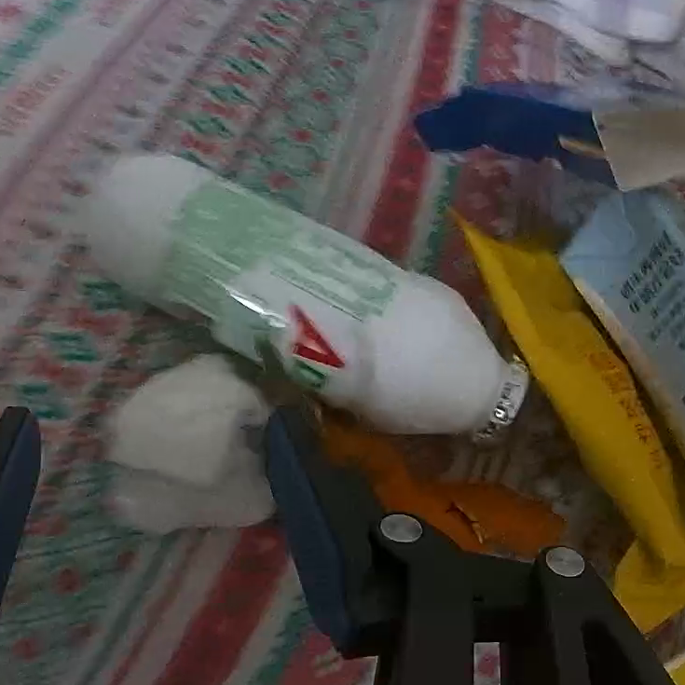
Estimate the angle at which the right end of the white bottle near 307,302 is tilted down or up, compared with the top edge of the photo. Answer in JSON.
{"direction": "down", "degrees": 29}
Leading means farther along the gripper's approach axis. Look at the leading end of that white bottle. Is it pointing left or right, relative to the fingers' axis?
Left
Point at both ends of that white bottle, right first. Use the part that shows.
513,417 and 95,190
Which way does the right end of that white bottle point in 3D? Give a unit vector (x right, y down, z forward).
(0.88, 0.48, -0.03)
